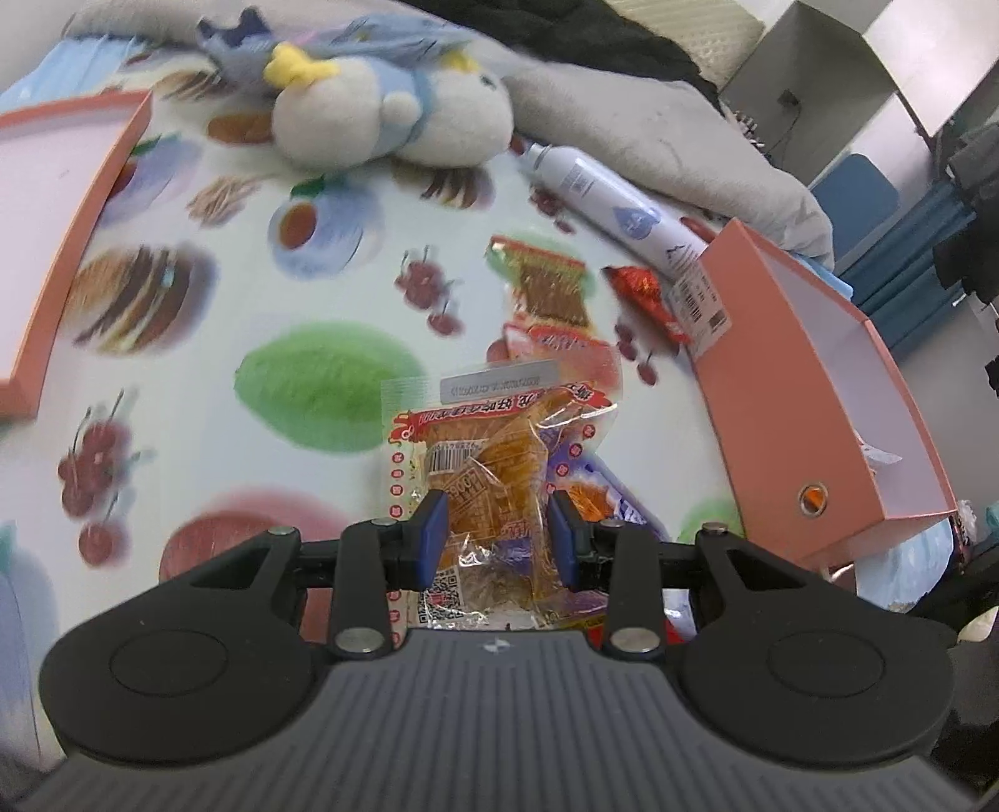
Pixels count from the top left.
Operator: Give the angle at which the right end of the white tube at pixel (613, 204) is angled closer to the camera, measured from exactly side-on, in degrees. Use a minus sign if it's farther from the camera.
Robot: -2
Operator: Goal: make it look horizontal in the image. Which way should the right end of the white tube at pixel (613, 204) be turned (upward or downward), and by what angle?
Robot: Turn it upward by 36°
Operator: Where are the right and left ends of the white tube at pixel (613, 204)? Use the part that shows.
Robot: (693, 267) and (530, 146)
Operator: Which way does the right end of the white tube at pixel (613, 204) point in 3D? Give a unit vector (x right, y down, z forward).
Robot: x=0.81, y=0.57, z=0.08
